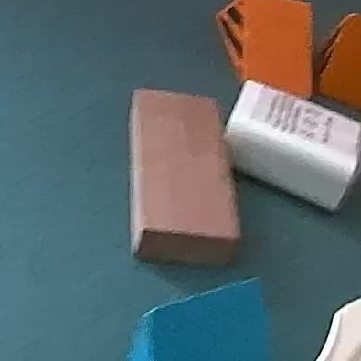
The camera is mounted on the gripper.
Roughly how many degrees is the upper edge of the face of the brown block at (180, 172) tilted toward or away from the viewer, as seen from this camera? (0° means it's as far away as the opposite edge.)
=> 43 deg away
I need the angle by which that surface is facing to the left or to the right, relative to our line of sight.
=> 15 deg right
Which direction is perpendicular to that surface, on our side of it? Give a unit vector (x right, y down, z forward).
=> x=0.19, y=-0.66, z=-0.73
